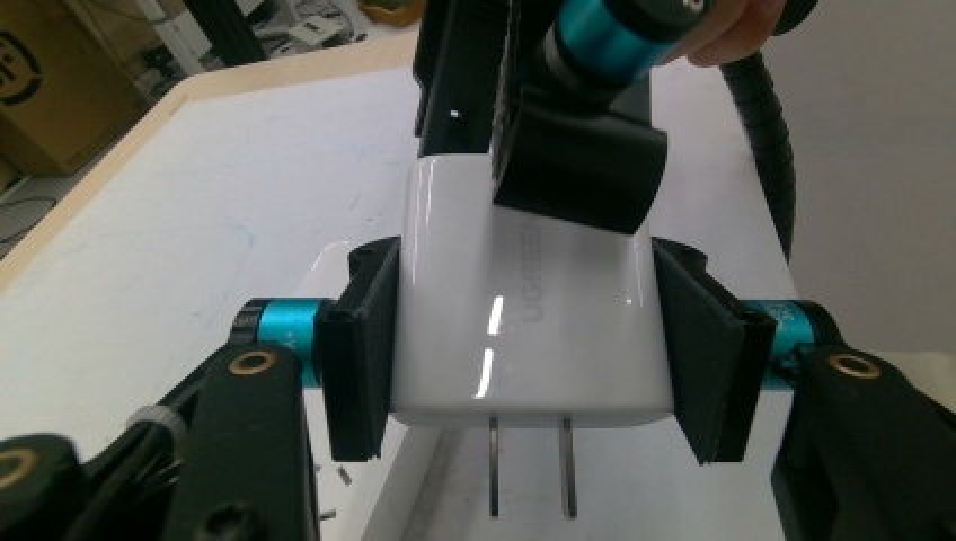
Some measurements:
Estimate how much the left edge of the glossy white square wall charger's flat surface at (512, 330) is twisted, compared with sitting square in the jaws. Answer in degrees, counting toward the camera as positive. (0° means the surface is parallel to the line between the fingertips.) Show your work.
Normal (right, down, forward): (-0.05, -0.28, -0.96)
Line between the fingertips: (1.00, 0.00, 0.00)
Result: -3

